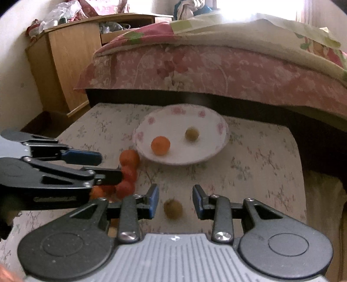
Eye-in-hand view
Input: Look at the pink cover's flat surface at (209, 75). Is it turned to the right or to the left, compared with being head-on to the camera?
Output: to the left
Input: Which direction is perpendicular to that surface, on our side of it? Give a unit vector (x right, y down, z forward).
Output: [-0.40, 0.32, -0.86]
